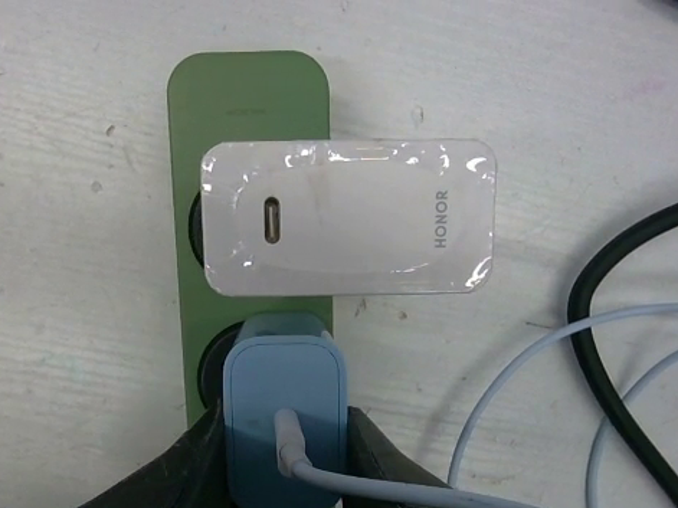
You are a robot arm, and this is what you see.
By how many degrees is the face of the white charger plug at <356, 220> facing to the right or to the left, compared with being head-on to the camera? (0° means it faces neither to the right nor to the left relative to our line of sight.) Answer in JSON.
{"direction": "right", "degrees": 7}
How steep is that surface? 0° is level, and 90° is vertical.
1 degree
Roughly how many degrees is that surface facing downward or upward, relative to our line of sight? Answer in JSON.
{"direction": "up", "degrees": 3}
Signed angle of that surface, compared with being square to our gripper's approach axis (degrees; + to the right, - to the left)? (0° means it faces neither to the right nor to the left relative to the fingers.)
2
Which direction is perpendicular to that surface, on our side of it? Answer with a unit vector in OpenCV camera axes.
x=0.10, y=0.01, z=-1.00
